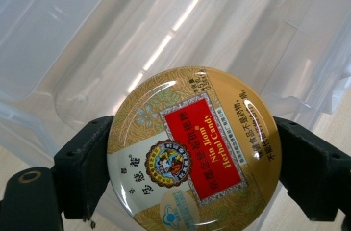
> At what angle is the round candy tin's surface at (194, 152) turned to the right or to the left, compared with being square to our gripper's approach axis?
0 degrees.
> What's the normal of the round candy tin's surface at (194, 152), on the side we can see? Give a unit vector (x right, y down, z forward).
x=0.01, y=-0.07, z=-1.00
